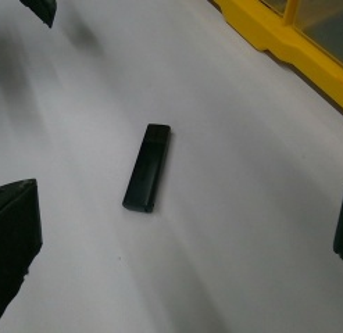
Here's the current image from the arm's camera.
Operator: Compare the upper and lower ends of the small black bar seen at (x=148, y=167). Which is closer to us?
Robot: Lower.
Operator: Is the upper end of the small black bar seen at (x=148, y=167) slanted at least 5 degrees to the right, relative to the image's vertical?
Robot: Yes.
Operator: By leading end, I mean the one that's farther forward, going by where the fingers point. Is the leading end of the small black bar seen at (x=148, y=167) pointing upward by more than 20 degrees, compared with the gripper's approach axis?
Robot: Yes.
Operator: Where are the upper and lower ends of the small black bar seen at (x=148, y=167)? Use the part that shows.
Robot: (x=160, y=123) and (x=136, y=211)
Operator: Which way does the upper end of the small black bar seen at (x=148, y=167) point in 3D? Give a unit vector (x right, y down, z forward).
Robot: x=0.20, y=-0.84, z=0.51
